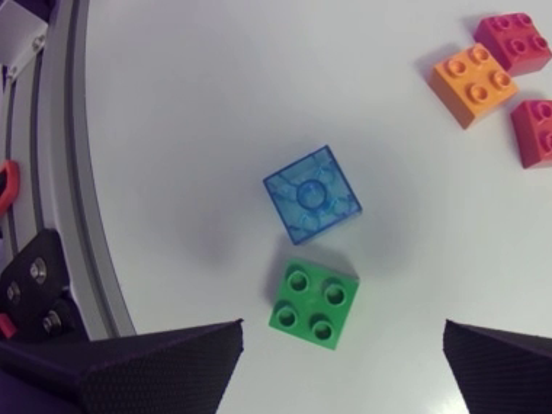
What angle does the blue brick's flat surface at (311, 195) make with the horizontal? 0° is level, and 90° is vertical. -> 5°
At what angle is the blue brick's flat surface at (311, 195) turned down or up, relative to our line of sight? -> 6° up
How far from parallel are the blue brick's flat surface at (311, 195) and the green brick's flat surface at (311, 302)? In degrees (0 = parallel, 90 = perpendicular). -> 4°
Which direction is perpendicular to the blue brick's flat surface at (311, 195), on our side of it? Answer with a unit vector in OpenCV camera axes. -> x=-0.19, y=-0.07, z=-0.98
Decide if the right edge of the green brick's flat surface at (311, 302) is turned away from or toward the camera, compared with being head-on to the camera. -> toward
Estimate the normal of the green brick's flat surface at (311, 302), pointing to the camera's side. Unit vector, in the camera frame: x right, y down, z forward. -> x=-0.25, y=-0.10, z=-0.96
